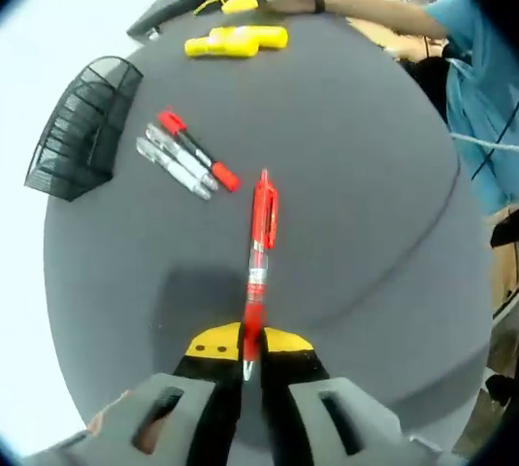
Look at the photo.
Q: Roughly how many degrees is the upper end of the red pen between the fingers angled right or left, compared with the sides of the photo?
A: 5° right
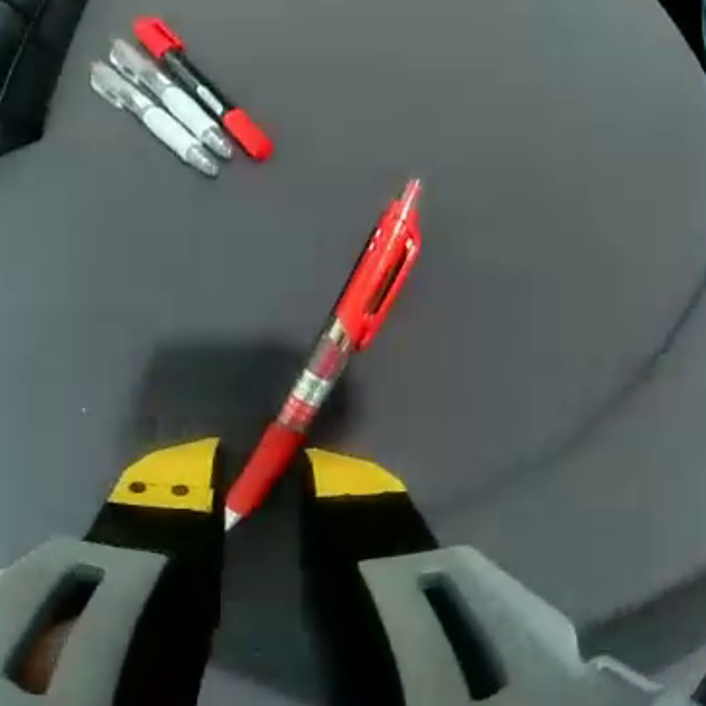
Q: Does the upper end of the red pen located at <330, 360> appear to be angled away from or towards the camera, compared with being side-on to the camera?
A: Towards the camera
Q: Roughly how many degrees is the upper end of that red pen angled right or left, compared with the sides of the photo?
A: 30° right
